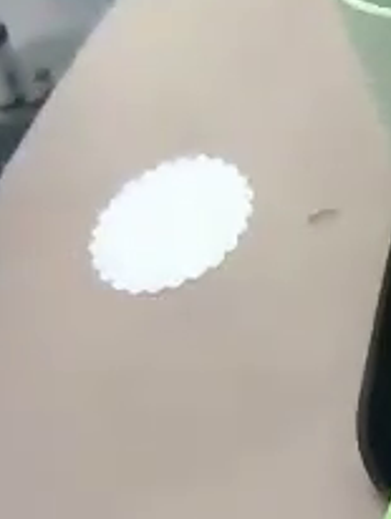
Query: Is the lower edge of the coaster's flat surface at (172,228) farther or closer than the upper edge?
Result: closer
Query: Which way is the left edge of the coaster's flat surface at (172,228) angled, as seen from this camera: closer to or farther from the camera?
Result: farther
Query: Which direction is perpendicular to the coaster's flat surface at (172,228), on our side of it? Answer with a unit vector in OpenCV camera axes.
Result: [-0.35, -0.66, -0.67]
